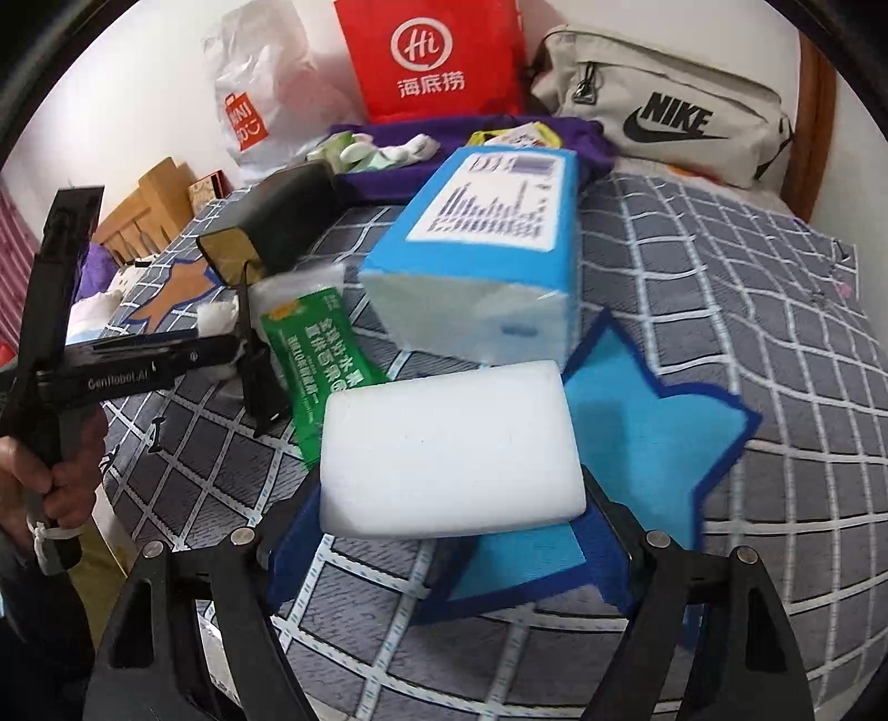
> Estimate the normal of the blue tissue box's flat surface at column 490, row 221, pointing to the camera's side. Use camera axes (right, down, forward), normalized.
(-0.17, -0.57, -0.80)
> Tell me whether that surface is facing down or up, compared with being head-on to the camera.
up
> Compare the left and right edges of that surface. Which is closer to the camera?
the right edge
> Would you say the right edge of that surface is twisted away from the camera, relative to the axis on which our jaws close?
nope
